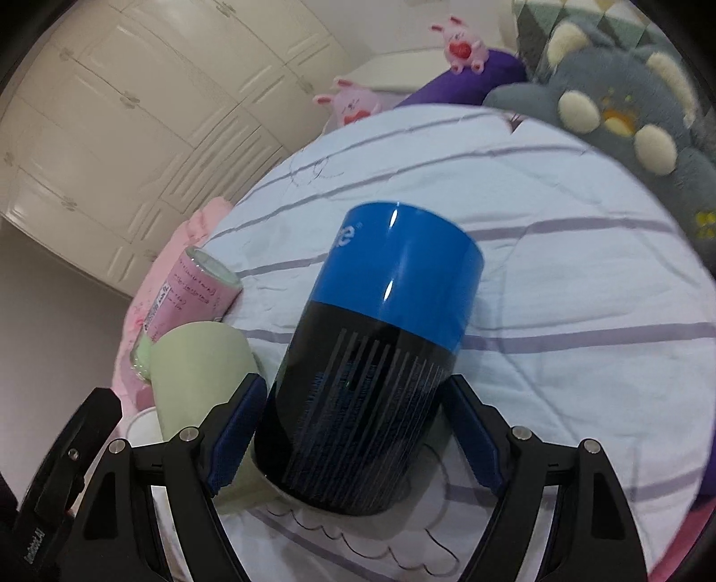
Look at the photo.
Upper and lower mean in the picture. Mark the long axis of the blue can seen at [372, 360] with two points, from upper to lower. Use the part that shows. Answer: [422, 209] and [316, 506]
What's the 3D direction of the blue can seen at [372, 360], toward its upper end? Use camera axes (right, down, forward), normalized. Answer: x=0.33, y=-0.93, z=0.17
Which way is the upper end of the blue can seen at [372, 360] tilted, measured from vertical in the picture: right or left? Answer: right
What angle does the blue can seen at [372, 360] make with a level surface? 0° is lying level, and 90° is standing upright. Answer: 5 degrees
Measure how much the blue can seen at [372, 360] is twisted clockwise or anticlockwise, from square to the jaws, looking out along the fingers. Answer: clockwise by 21 degrees
